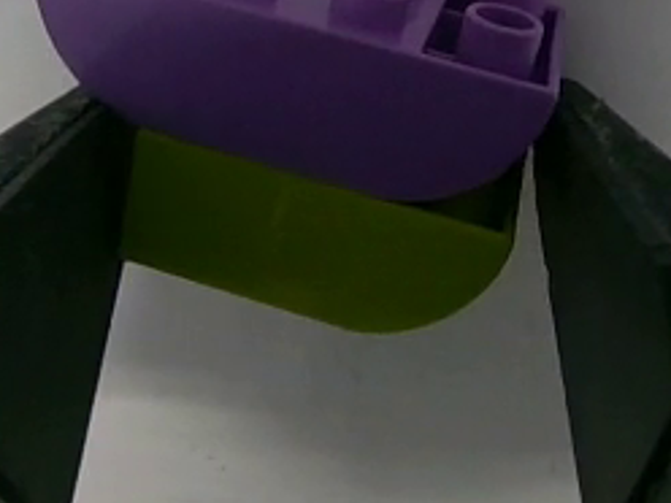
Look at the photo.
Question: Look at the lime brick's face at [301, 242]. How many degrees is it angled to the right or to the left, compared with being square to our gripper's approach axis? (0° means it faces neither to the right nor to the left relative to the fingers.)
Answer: left by 10 degrees

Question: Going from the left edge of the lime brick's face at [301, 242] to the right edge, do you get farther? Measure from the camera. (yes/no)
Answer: no

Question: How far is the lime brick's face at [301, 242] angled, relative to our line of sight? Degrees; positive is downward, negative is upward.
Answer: 35

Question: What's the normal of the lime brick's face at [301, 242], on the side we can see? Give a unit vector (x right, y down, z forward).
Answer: (-0.19, 0.56, -0.81)

